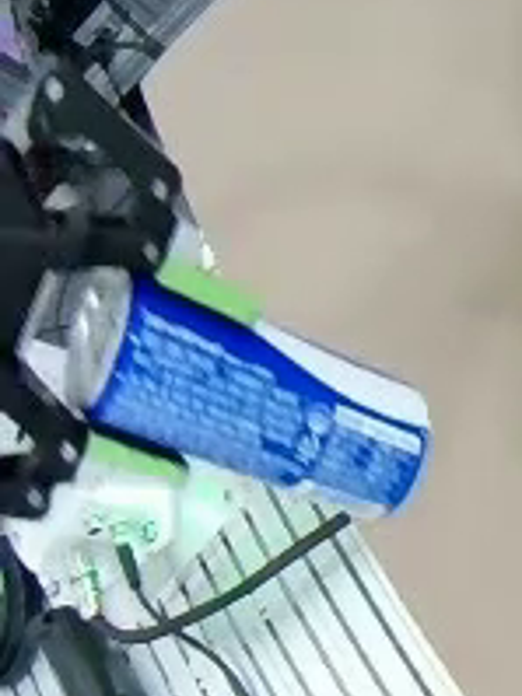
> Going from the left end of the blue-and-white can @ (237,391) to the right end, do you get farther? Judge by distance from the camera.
Yes.
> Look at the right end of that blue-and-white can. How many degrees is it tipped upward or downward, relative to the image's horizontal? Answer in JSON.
{"direction": "down", "degrees": 21}
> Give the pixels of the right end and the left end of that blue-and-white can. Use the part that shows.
(424,460) and (54,317)
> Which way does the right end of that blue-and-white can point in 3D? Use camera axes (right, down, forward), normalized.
(0.87, 0.33, 0.36)
